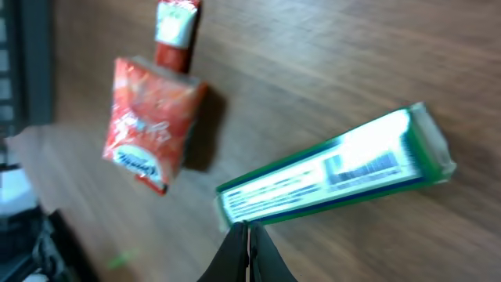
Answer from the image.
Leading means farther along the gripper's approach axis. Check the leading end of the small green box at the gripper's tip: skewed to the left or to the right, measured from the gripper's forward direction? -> to the left
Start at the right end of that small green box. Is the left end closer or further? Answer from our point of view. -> further
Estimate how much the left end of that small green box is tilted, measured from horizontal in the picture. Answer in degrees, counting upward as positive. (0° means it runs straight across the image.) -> -17
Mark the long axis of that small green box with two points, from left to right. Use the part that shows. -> 218,211 and 445,140
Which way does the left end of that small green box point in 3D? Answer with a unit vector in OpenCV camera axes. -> (-0.70, 0.37, 0.62)
